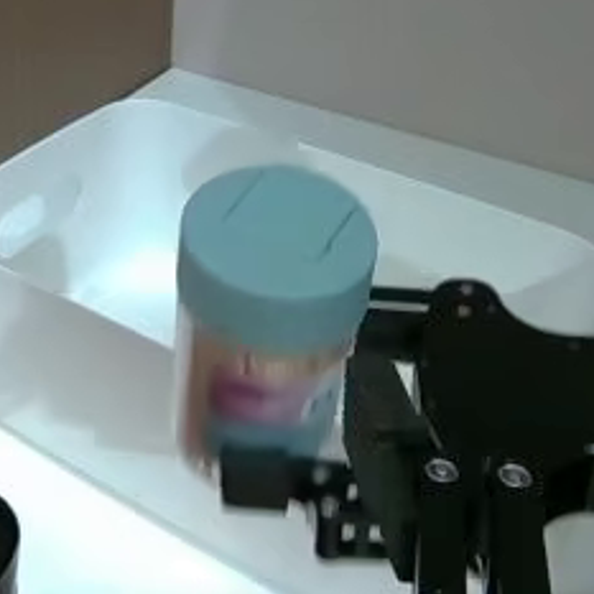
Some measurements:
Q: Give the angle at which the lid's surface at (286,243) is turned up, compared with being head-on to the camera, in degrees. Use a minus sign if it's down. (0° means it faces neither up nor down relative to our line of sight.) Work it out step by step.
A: Normal (right, down, forward): x=0.09, y=-0.67, z=-0.73
Result: 45
